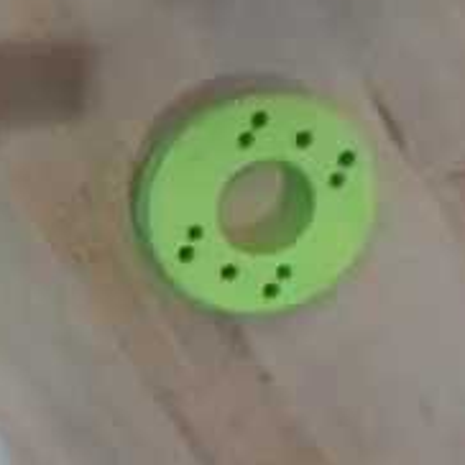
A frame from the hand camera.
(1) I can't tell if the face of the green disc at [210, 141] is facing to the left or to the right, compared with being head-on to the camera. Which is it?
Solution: right
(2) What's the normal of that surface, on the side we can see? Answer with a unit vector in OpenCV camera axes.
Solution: [0.41, 0.16, -0.90]
